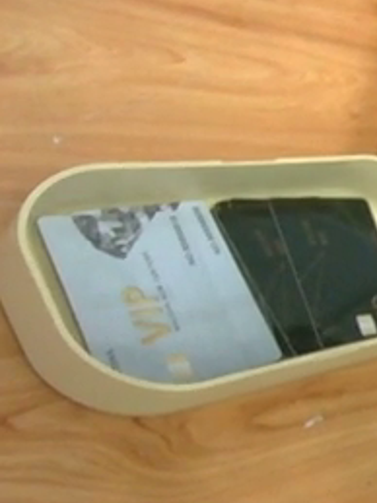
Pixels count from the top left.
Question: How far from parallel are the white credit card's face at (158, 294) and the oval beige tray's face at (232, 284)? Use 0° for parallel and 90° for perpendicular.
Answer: 0 degrees

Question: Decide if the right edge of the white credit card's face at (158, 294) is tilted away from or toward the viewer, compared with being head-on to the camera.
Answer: Away

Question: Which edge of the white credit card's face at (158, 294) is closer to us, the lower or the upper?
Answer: Lower

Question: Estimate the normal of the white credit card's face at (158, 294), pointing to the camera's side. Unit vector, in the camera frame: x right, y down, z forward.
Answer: x=0.35, y=-0.42, z=-0.84

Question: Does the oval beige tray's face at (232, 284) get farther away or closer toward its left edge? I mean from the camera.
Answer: Closer

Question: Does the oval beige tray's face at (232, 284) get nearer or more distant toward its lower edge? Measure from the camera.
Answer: Nearer

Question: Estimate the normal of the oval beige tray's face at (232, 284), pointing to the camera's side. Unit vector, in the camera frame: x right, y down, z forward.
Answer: x=0.35, y=-0.41, z=-0.84

